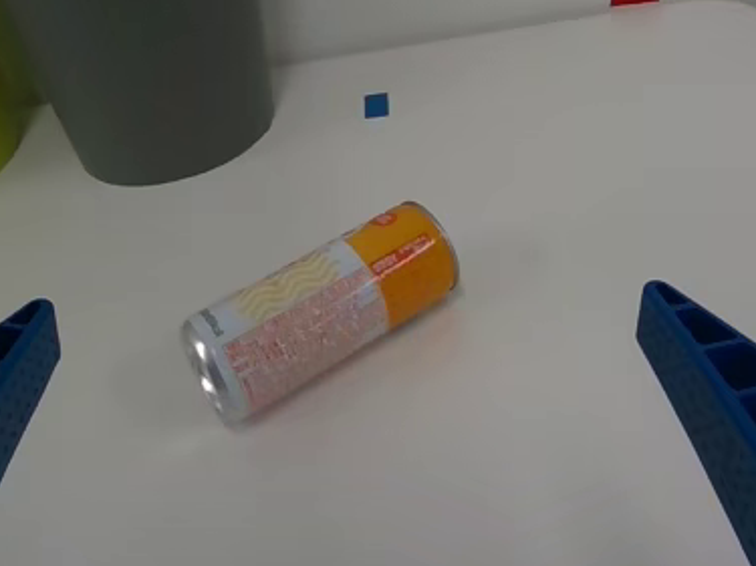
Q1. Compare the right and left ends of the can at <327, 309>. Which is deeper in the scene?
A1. Right

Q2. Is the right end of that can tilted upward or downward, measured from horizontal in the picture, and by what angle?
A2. Up by 31°

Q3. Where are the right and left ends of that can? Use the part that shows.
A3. <448, 237> and <200, 385>

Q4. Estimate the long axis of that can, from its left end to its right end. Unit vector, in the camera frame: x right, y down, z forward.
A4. x=0.80, y=-0.48, z=0.36

